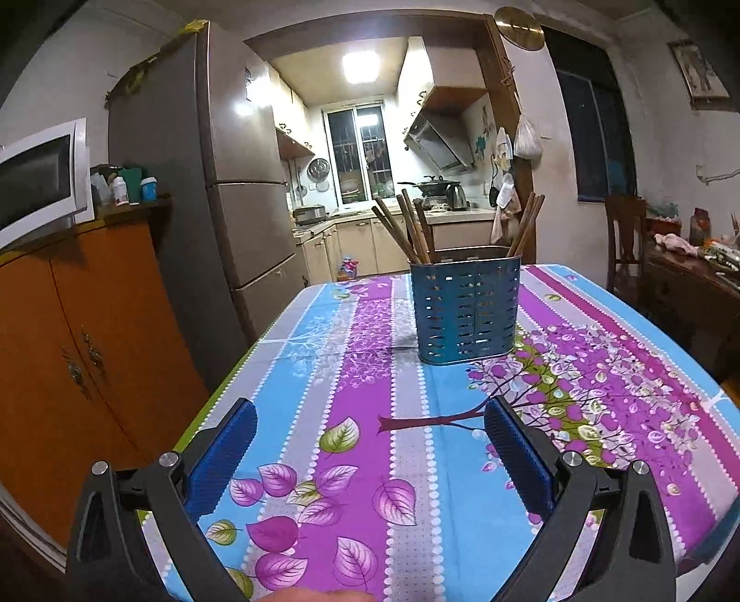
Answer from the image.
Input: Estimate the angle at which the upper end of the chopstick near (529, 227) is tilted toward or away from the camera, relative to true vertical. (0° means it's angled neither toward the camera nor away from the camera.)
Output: away from the camera by 14°
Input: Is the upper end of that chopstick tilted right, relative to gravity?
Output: yes
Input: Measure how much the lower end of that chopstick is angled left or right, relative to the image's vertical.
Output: left by 22°
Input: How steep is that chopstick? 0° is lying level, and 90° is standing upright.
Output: 63°
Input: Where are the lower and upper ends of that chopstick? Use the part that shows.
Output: (515, 260) and (541, 194)
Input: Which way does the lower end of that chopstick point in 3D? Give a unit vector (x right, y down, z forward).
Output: (-0.31, 0.88, 0.37)
